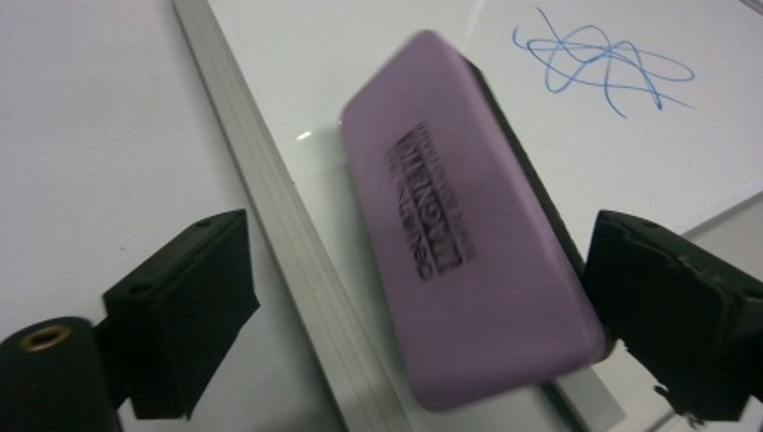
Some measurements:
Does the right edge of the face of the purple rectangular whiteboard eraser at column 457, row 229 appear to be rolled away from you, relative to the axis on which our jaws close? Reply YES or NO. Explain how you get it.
Normal (right, down, forward): [-0.69, -0.18, -0.70]
Line between the fingertips: [1.00, 0.00, 0.00]
Result: NO
